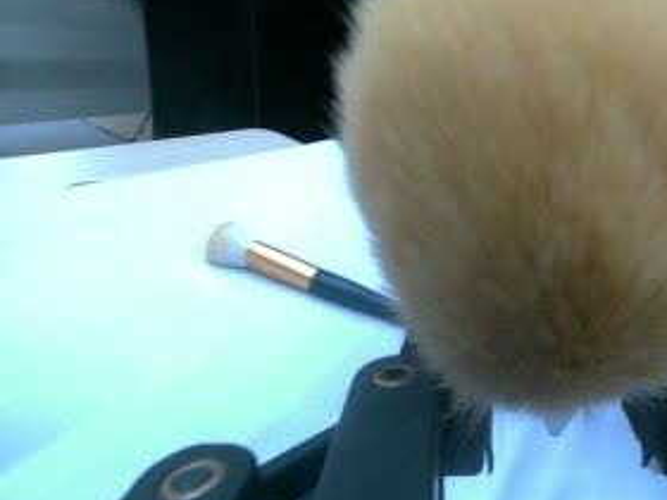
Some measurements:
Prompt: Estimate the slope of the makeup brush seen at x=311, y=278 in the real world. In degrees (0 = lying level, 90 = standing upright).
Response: 4 degrees

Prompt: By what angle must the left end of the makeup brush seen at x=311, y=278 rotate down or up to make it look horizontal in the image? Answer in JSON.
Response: {"turn": "down", "degrees": 22}

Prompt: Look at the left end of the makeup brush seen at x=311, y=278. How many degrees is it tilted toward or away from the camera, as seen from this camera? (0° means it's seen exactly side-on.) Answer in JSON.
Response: {"direction": "away", "degrees": 17}

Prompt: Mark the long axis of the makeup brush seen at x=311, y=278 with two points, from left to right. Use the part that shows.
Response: x=210, y=237 and x=402, y=315

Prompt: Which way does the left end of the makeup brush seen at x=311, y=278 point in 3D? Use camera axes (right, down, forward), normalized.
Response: [-0.89, -0.38, 0.27]

